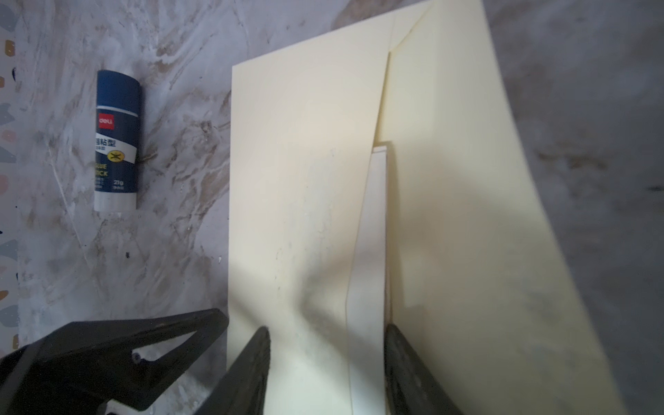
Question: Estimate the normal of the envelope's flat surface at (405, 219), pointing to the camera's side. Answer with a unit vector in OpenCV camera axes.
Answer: [-0.44, 0.03, -0.90]

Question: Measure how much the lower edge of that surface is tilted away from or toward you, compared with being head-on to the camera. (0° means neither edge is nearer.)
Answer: 4 deg away from me

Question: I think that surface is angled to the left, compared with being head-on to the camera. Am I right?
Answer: yes

